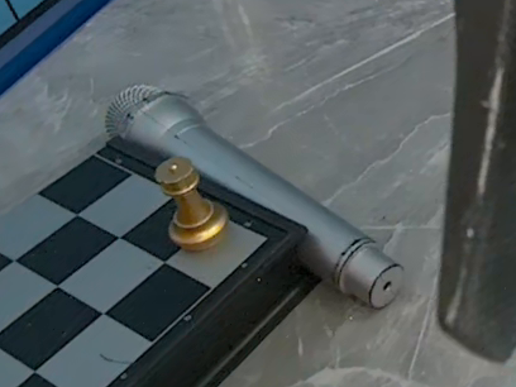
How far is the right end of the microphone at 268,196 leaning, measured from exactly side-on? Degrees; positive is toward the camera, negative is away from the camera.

41

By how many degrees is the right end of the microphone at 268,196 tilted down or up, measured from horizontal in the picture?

Down by 35°.

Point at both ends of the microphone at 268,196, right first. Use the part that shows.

401,290 and 121,91

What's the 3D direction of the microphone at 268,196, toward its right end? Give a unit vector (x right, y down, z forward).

[0.61, 0.46, -0.65]

